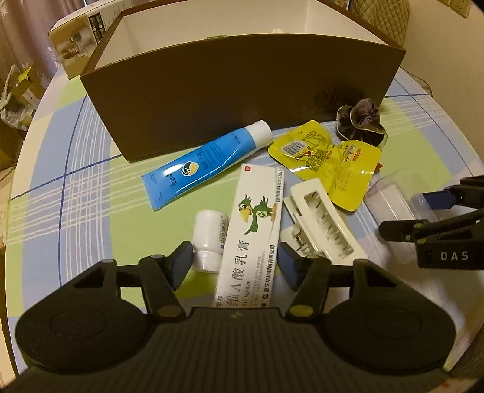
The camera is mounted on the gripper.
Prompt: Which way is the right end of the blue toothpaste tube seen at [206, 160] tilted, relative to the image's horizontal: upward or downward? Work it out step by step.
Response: Ends: right [269, 127]; left [145, 195]
Result: Upward

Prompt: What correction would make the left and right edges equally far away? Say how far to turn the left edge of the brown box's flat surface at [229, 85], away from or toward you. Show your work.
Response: Normal (right, down, forward): x=0.27, y=0.86, z=-0.44
Result: Turn it away from me by 16 degrees

